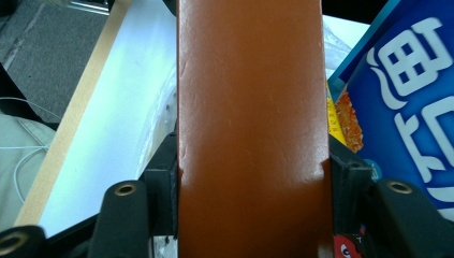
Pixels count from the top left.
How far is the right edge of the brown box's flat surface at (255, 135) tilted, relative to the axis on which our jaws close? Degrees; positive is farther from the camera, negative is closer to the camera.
1
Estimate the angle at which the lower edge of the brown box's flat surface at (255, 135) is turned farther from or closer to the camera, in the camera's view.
1 deg closer
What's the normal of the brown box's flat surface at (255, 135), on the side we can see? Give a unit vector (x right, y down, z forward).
(0.03, -0.05, -1.00)
